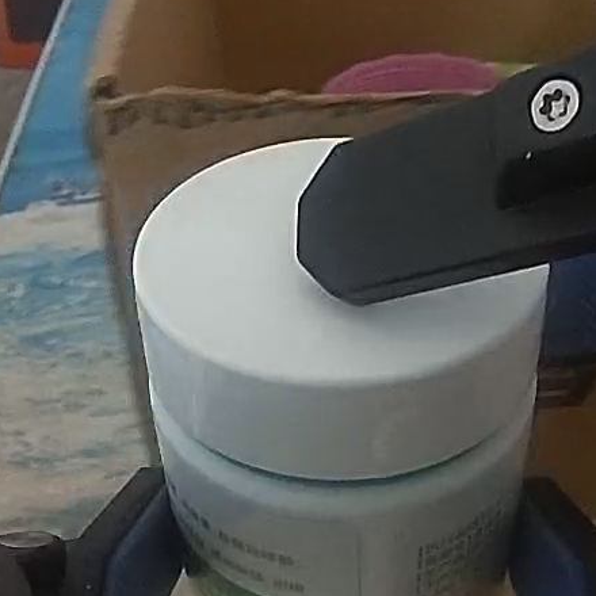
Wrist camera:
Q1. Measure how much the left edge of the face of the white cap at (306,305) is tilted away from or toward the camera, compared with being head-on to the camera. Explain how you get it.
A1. Normal (right, down, forward): (-0.07, -0.76, -0.65)
Result: away from the camera by 5 degrees

